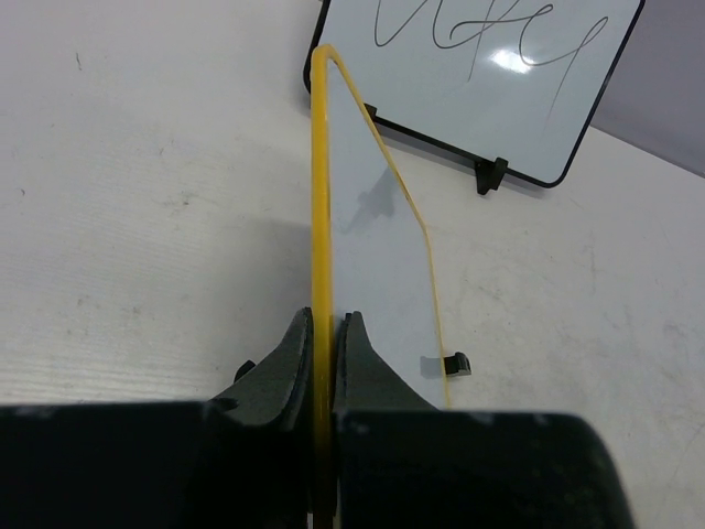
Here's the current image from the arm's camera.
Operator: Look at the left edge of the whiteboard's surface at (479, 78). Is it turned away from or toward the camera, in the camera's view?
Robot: toward the camera
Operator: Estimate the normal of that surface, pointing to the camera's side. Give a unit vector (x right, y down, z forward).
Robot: x=0.28, y=0.32, z=-0.90
